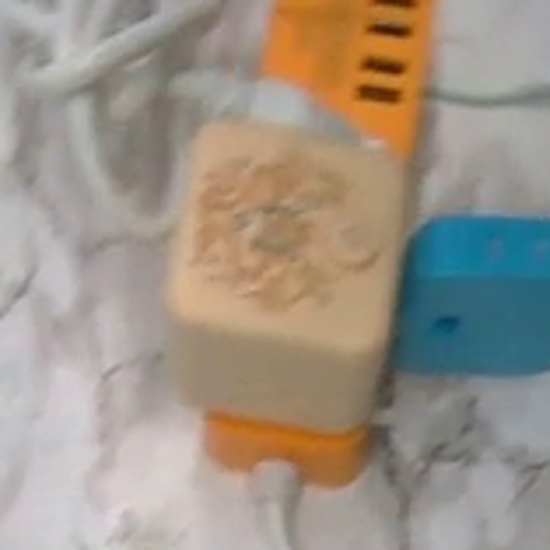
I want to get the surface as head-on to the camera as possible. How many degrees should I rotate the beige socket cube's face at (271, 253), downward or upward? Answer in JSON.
{"turn": "down", "degrees": 28}
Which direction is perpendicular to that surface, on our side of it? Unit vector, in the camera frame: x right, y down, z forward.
[0.04, -0.46, -0.89]
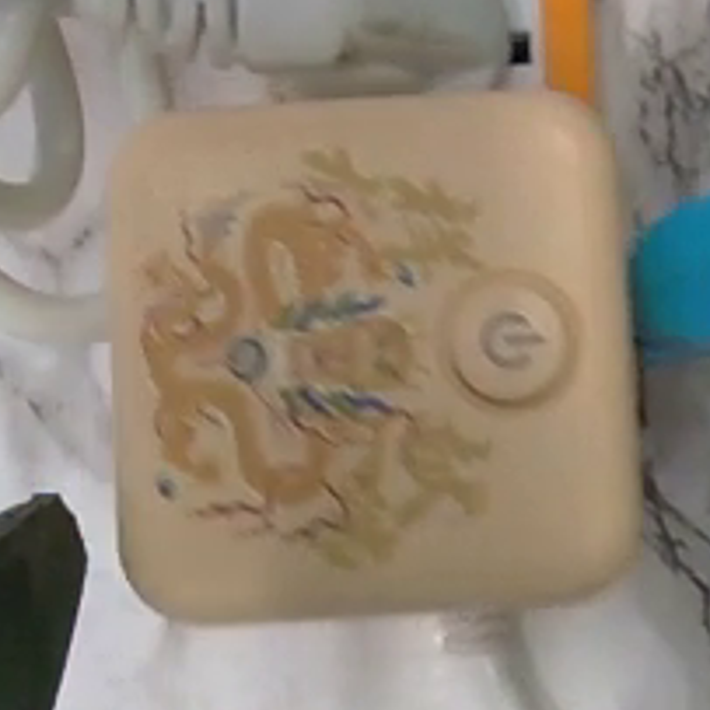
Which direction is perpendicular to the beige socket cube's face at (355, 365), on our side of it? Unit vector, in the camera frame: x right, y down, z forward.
[-0.14, -0.09, -0.99]
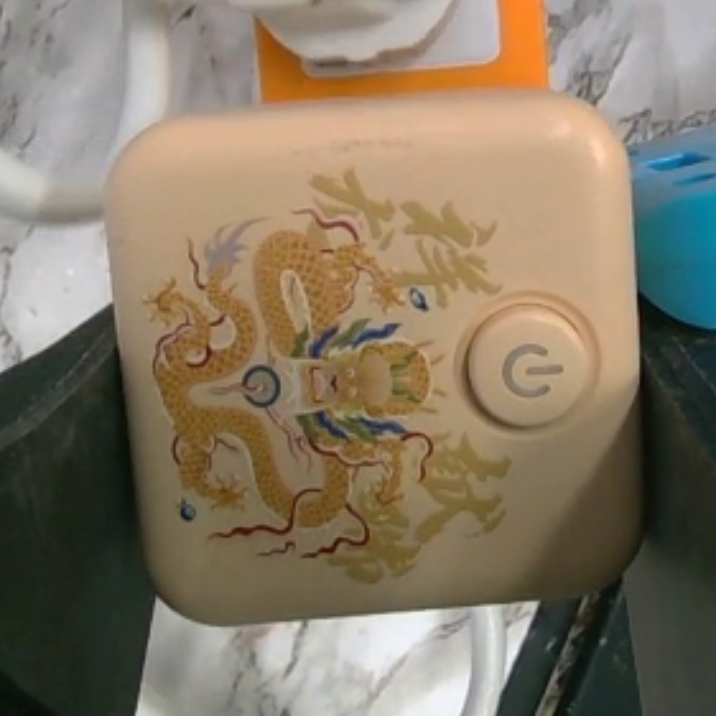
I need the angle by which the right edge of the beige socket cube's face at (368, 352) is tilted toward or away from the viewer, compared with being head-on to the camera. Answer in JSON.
{"direction": "toward", "degrees": 2}
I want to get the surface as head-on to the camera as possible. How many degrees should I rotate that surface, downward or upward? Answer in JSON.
{"turn": "up", "degrees": 15}
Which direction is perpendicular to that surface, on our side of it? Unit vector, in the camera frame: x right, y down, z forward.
[-0.05, 0.27, -0.96]
